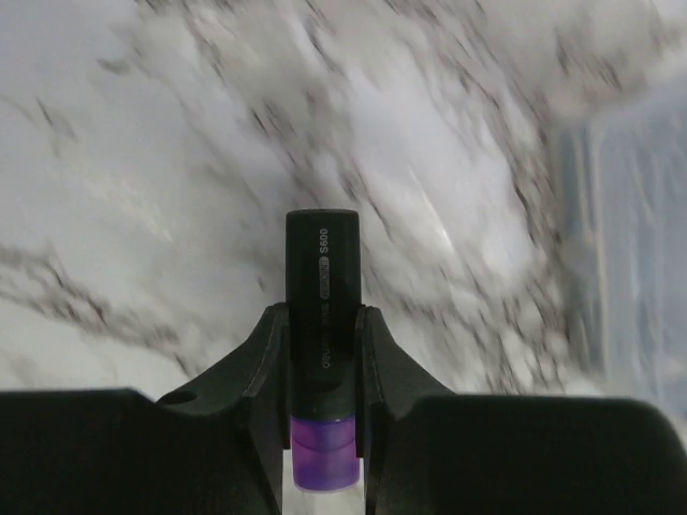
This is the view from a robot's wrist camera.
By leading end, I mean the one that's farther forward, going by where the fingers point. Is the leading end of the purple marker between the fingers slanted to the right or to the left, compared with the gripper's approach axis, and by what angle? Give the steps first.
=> Ends: upper (321, 210); lower (325, 492)
Axis, lower to upper (right, down, forward): [-0.02, -1.00, 0.09]
Fingers: [0.00, -0.76, 0.65]
Result: Left by 1 degree
